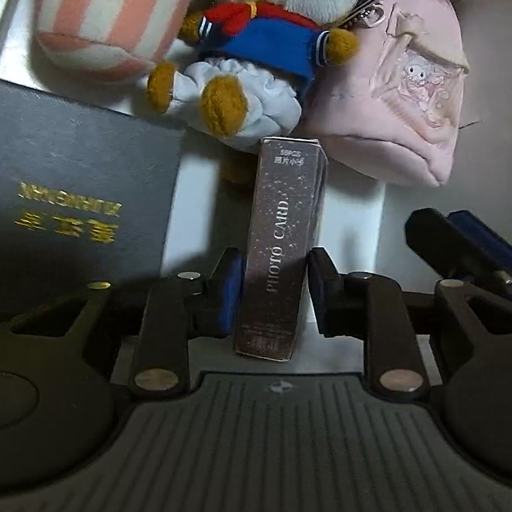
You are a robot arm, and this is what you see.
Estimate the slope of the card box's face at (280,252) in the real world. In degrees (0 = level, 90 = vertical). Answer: 36°
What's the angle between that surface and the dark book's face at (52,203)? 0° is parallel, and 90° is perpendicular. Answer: 37°
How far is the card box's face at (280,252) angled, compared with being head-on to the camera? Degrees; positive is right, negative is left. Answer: -3
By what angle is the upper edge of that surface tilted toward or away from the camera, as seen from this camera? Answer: 4° toward the camera
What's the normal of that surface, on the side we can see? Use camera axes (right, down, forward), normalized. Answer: x=-0.10, y=0.08, z=-0.99
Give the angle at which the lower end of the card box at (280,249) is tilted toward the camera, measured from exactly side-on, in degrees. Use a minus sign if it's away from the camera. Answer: -4
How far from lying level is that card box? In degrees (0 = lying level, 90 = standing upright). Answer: 3°
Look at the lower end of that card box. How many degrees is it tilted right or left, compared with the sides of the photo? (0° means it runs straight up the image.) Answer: 7° left
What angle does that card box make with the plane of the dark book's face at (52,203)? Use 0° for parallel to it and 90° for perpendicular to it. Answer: 2°
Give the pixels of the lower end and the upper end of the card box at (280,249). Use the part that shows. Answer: (266,360) and (293,137)
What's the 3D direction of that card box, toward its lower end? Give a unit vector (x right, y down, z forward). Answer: x=-0.12, y=0.99, z=0.09
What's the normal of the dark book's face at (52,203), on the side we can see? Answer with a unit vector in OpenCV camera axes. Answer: x=0.52, y=0.17, z=-0.84
